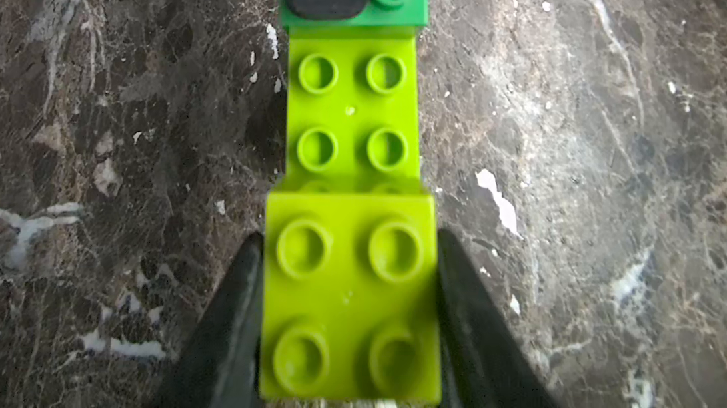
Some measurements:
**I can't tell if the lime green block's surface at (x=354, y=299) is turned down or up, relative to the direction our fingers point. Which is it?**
Up

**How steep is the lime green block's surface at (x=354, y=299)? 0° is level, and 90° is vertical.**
0°

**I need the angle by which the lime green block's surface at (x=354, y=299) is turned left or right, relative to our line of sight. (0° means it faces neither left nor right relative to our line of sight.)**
1° right

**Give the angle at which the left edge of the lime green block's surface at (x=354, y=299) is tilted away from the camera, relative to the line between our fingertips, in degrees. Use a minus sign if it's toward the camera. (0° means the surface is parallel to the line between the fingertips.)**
0

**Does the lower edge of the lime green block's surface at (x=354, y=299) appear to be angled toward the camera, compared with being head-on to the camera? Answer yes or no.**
No

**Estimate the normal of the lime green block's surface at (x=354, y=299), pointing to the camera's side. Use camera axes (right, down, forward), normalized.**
(0.04, 0.16, -0.99)

